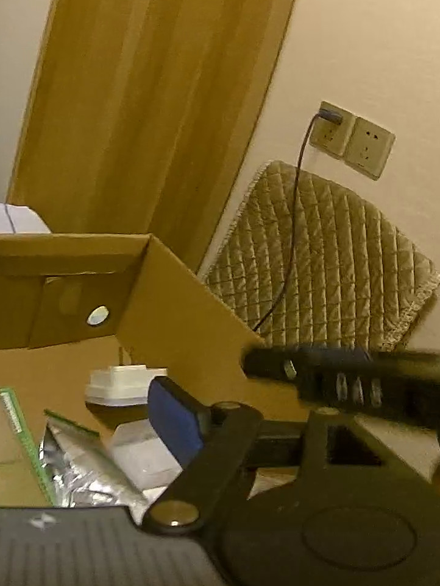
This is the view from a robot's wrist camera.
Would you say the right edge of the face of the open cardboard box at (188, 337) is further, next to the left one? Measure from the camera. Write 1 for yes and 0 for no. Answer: 0
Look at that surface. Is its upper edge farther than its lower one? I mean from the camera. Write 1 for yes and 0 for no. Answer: 0
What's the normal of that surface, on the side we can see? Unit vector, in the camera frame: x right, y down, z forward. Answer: [-0.68, 0.09, -0.73]
